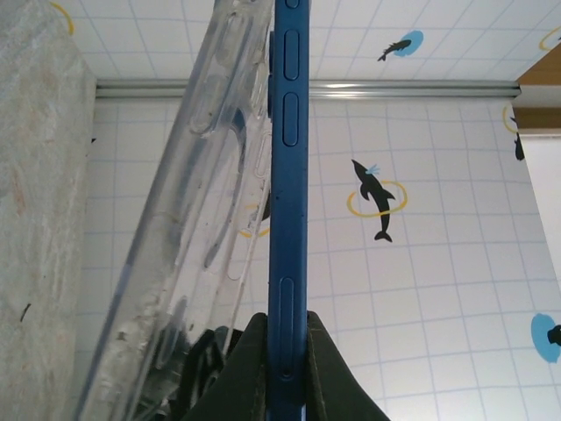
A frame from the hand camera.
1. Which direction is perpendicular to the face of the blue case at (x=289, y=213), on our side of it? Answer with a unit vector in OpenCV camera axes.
(0.13, -0.07, -0.99)
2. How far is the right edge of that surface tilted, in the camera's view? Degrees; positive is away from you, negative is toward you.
9
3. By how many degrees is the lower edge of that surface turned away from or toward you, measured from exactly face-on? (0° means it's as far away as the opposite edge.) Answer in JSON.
{"direction": "toward", "degrees": 4}
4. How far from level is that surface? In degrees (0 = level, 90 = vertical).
90°.
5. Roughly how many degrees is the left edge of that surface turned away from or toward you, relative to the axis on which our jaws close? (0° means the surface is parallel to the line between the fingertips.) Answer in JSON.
{"direction": "toward", "degrees": 8}
